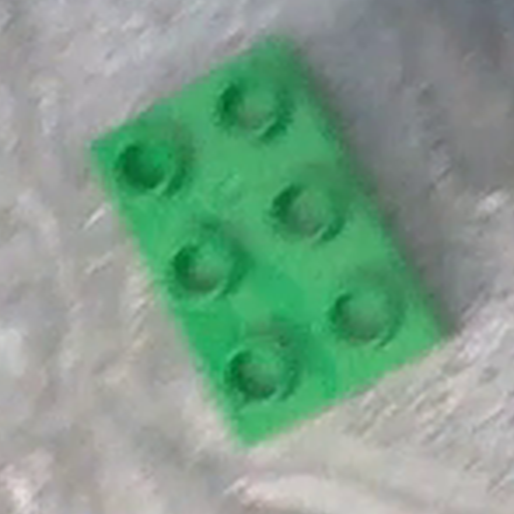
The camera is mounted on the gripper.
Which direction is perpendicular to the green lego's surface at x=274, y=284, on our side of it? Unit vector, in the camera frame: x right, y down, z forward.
x=-0.25, y=-0.06, z=-0.97
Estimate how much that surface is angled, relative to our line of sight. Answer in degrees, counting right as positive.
-14
